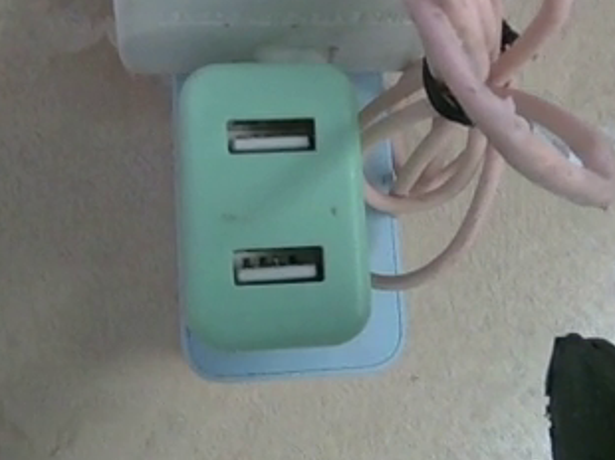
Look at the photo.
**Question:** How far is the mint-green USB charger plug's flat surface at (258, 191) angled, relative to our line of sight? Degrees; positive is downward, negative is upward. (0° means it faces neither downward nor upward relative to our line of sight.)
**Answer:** -5

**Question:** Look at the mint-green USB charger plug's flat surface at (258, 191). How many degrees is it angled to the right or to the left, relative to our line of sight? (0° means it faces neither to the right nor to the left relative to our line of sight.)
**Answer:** right by 5 deg

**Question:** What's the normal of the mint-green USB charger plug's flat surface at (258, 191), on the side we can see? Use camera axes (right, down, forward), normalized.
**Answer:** [0.14, -0.05, -0.99]

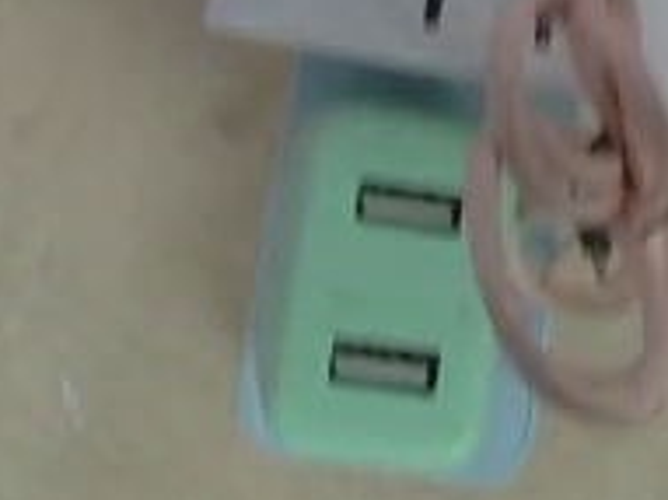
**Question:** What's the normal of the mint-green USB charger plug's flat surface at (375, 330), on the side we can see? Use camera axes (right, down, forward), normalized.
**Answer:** [-0.12, 0.26, -0.96]

